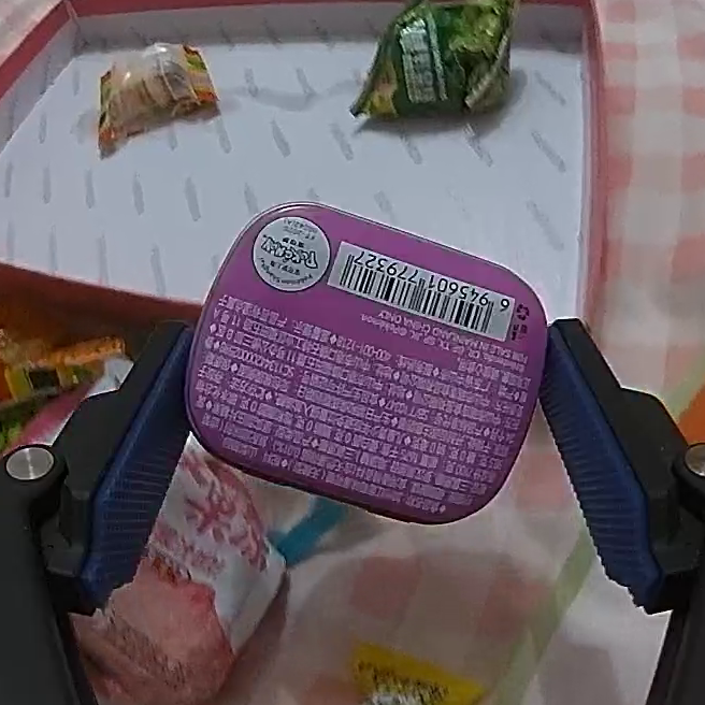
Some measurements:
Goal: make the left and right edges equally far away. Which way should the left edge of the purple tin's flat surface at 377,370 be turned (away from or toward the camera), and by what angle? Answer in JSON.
{"turn": "away", "degrees": 6}
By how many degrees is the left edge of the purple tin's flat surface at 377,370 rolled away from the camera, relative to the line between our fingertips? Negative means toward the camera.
-6
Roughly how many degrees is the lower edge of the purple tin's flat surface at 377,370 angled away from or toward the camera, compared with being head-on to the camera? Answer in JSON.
{"direction": "toward", "degrees": 4}
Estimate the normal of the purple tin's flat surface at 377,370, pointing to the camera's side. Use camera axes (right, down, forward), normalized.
x=0.08, y=-0.09, z=-0.99
